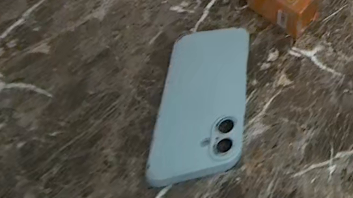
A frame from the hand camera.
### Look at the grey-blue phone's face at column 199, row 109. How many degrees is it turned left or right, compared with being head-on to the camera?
Left by 5°

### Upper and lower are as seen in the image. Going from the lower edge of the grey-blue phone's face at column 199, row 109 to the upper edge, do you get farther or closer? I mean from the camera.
Farther

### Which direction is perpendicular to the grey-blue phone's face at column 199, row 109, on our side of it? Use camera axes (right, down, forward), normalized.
x=-0.09, y=-0.62, z=-0.78

